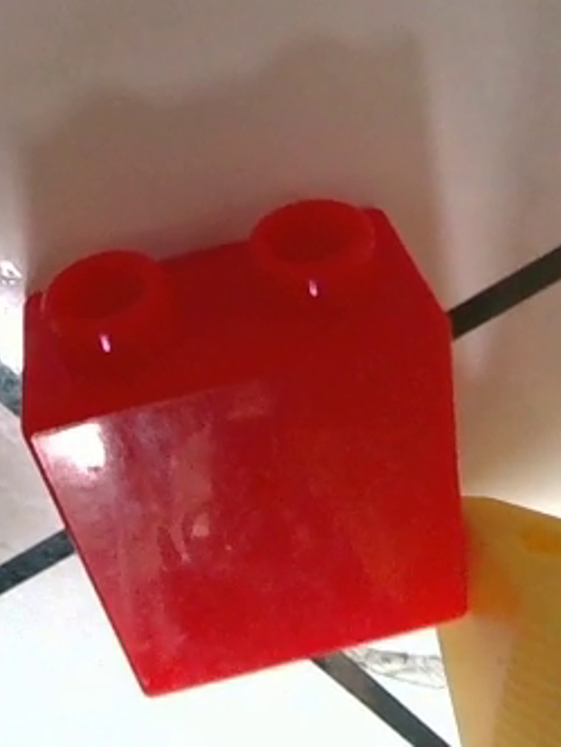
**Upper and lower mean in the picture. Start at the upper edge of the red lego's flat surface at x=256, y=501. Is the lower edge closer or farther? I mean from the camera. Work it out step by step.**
Normal (right, down, forward): [0.23, 0.59, -0.77]
Result: farther

